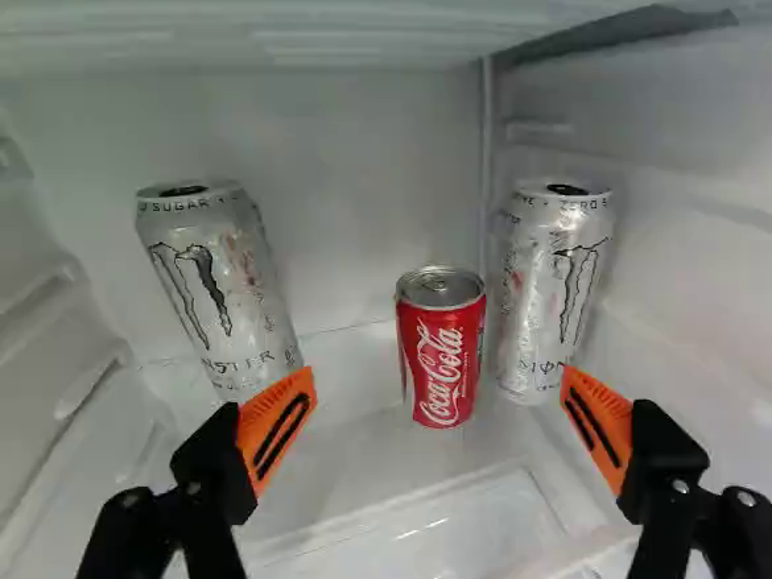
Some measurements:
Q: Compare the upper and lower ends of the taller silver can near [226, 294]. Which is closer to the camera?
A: the upper end
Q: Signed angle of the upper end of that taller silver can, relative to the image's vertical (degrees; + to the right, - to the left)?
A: -19
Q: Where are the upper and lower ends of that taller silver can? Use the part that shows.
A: [187, 181] and [261, 394]
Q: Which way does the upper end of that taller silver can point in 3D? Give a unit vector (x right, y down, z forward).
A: x=-0.06, y=-0.90, z=-0.43
